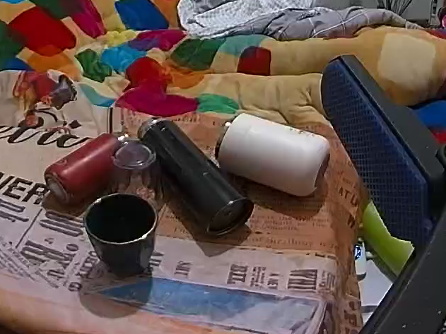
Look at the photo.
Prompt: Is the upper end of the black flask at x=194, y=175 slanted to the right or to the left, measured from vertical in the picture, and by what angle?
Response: 36° left

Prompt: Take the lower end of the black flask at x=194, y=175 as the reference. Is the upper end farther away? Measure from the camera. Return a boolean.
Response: true

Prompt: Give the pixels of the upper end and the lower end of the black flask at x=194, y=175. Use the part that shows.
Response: x=154, y=118 and x=234, y=230

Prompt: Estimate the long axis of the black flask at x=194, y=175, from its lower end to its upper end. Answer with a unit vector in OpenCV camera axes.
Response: [-0.50, -0.64, 0.58]

